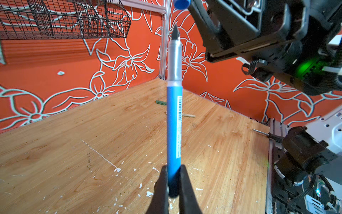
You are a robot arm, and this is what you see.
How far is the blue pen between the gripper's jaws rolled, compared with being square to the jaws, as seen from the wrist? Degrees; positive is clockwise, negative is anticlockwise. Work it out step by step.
Ends: upper x=176, y=24; lower x=173, y=197
Axis, lower to upper (right, down, forward): (0.01, -0.99, -0.14)
Fingers: (0.01, -0.48, 0.88)
Result: 1
